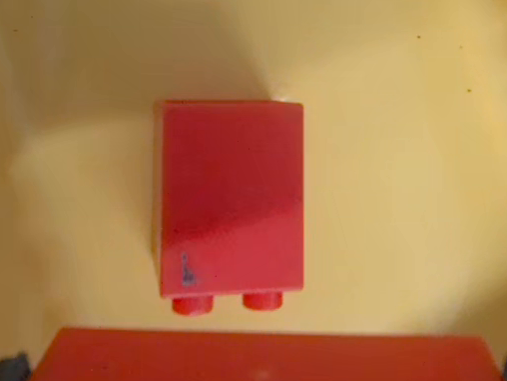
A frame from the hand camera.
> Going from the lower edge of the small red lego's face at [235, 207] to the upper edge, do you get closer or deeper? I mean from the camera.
closer
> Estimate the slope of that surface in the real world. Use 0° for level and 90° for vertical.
4°
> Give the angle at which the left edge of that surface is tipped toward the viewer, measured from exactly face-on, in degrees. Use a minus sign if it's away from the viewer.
10
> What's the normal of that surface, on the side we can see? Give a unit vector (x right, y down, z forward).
x=0.19, y=0.16, z=-0.97
